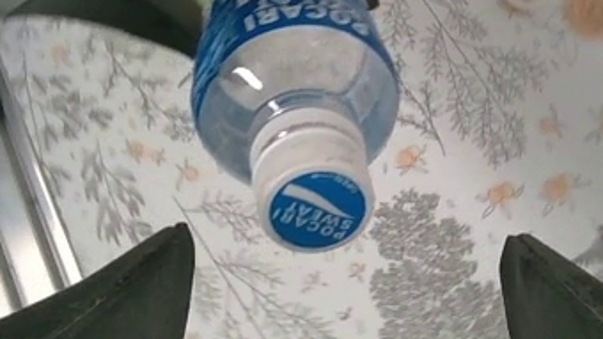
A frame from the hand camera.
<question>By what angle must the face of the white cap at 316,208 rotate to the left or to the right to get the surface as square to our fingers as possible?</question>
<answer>Turn it 10 degrees left</answer>
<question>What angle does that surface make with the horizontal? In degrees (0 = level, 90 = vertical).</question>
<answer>50 degrees</answer>
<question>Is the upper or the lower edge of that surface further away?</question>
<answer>Lower</answer>
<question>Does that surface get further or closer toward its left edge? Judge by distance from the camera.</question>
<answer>Closer</answer>
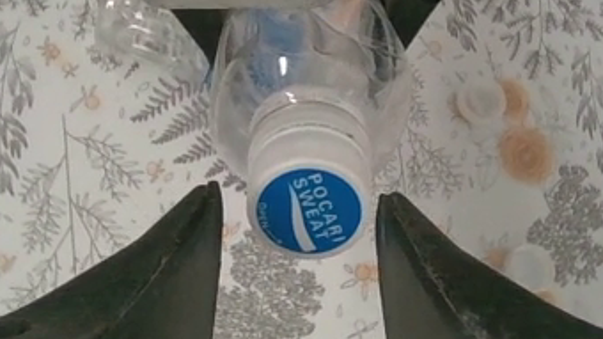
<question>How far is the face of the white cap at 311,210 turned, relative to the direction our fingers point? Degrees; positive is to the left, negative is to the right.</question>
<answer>-3</answer>
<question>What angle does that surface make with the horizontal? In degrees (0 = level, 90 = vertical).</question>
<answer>48 degrees</answer>
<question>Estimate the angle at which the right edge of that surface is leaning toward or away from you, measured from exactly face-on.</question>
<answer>3 degrees away</answer>
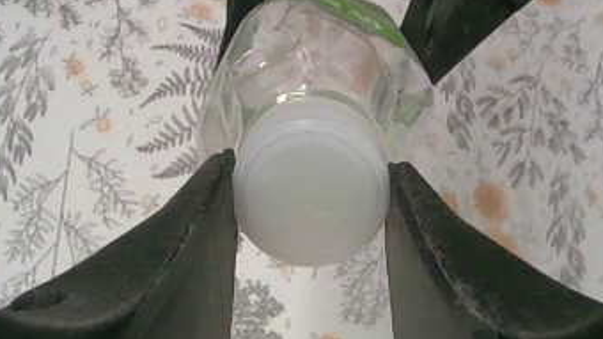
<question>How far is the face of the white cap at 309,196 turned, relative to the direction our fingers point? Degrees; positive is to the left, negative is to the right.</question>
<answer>-2</answer>
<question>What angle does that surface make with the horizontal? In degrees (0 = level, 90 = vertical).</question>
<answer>41 degrees</answer>
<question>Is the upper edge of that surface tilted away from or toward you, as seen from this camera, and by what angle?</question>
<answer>22 degrees toward</answer>
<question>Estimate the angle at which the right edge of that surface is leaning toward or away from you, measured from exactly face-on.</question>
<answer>1 degree away</answer>
